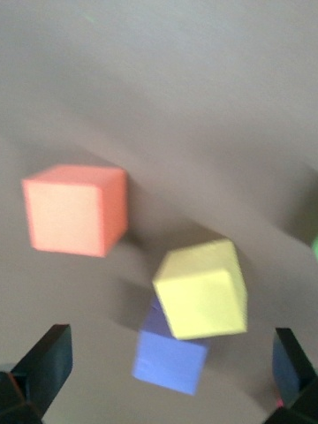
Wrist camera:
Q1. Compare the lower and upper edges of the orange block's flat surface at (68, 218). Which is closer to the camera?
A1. upper

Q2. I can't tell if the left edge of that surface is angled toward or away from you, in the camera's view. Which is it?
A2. away

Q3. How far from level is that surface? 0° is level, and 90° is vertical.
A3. 1 deg

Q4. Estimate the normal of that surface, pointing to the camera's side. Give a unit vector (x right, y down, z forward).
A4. (-0.23, 0.33, -0.92)

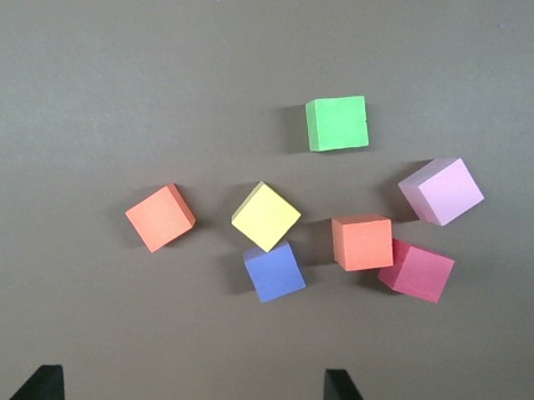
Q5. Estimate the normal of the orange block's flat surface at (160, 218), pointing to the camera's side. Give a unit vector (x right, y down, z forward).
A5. (0.09, 0.10, -0.99)

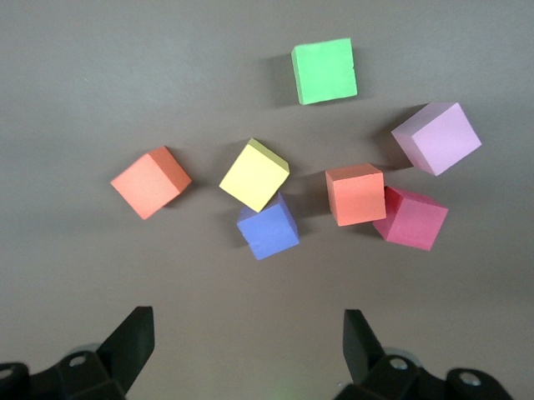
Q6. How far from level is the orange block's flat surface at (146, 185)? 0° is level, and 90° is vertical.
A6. 1 deg

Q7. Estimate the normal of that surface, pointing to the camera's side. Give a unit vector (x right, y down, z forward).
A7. (-0.02, 0.30, -0.95)

